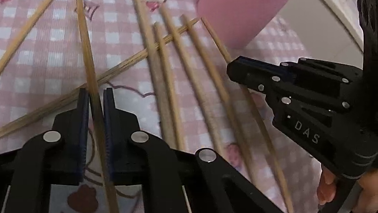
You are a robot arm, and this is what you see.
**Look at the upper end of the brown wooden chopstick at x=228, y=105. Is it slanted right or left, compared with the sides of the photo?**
left

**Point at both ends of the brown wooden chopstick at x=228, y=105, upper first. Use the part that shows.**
x=189, y=27 and x=256, y=186

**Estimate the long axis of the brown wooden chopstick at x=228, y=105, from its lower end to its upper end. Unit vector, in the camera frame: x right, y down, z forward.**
(-0.40, -0.91, 0.10)

